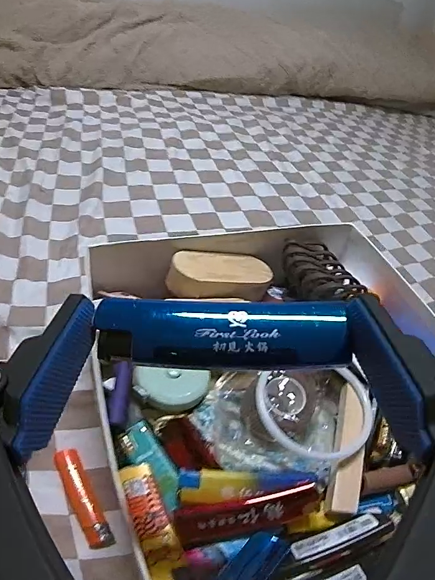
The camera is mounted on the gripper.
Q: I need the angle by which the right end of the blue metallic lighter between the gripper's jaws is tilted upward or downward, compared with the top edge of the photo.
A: 1° downward
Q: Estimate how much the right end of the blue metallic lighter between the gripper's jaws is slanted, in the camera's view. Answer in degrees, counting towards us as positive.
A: 3
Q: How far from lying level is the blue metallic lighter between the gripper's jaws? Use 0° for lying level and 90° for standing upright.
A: 11°
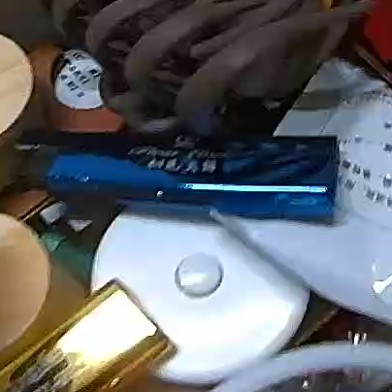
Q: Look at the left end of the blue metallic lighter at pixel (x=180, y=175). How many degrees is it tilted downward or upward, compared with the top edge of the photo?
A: 4° upward
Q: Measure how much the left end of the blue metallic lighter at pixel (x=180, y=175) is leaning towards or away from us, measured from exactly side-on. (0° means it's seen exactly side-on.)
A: 24° away from us
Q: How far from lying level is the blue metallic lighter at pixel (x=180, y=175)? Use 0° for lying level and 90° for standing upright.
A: 17°
